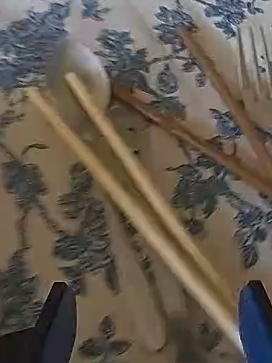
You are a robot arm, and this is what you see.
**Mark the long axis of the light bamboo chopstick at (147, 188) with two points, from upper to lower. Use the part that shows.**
(66, 73) and (229, 302)

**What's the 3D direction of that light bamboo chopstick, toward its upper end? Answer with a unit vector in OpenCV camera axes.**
x=-0.53, y=-0.76, z=0.37

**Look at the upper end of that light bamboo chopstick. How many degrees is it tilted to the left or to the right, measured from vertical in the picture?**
left by 35°

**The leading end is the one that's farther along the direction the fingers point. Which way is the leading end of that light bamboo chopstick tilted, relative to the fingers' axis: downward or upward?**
up

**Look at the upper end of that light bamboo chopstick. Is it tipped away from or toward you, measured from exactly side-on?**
away

